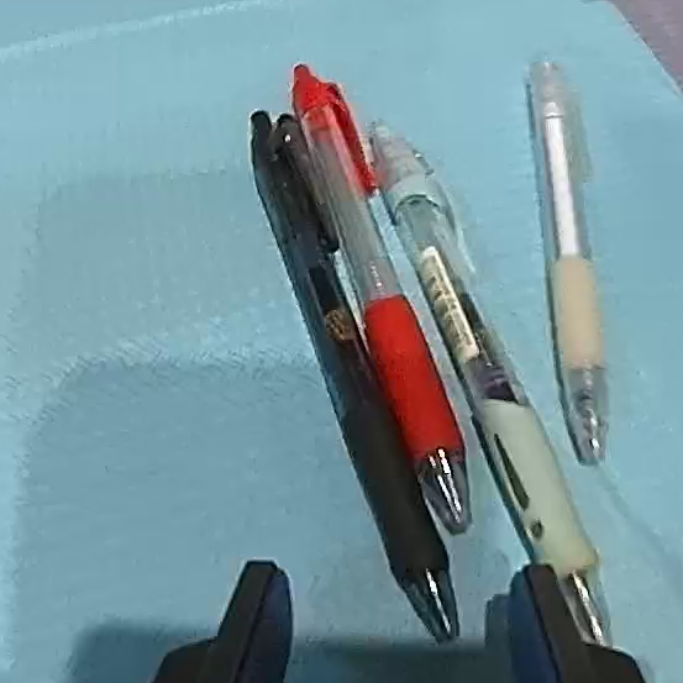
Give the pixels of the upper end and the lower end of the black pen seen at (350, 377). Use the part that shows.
(257, 111) and (447, 641)
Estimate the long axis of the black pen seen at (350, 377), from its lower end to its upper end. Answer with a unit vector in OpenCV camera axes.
(-0.29, -0.79, 0.54)
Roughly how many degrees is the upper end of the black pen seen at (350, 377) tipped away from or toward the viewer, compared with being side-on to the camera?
Away by 35°
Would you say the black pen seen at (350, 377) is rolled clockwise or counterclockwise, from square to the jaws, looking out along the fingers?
CCW
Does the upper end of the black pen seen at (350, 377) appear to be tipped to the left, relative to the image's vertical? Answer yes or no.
Yes
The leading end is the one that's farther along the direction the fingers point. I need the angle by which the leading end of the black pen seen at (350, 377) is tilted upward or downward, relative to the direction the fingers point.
Up by 46°
